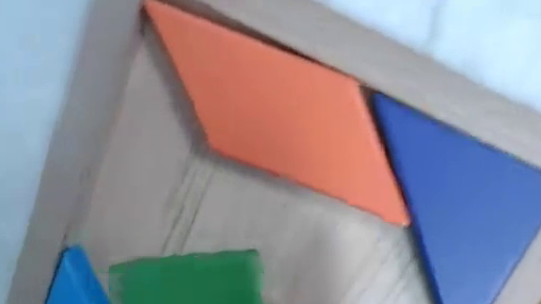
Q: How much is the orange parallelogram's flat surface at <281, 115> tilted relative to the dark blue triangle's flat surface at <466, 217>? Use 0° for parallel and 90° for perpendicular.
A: 4°
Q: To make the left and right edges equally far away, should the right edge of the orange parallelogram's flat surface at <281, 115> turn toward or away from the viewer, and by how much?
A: Turn it away from the viewer by 8°
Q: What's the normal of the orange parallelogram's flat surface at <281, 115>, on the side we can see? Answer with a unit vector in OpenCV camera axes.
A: (-0.15, 0.17, -0.97)
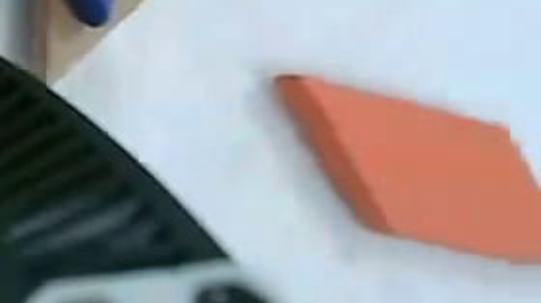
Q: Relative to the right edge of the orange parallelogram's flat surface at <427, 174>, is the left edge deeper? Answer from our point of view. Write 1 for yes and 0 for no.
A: 0
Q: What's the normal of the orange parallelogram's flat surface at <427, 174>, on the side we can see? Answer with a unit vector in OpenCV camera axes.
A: (0.57, -0.05, -0.82)
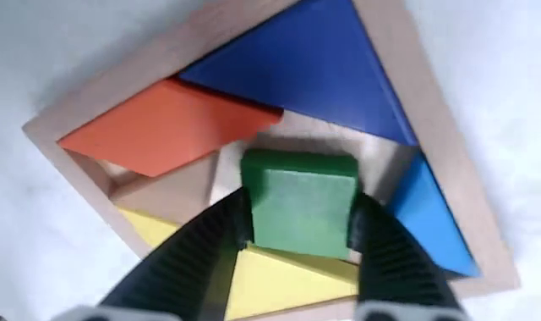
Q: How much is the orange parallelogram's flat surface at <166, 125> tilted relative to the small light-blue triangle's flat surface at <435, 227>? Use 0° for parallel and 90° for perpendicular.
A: 5°
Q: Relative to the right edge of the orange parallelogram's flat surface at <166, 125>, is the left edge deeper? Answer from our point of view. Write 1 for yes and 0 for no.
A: 1
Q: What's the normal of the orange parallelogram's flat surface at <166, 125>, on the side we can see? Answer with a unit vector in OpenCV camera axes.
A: (-0.19, 0.64, -0.74)
